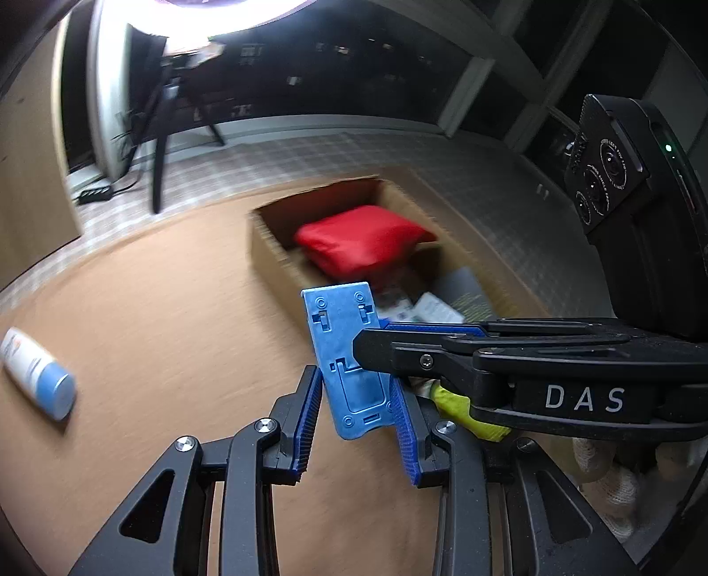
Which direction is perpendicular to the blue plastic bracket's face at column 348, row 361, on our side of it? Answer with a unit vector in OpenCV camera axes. (0.31, -0.36, -0.88)
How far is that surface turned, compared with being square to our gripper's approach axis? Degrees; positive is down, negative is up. -35
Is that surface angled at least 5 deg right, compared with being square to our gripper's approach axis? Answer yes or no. yes
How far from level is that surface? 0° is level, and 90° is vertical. 14 deg
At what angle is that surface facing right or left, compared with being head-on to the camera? 17 deg right
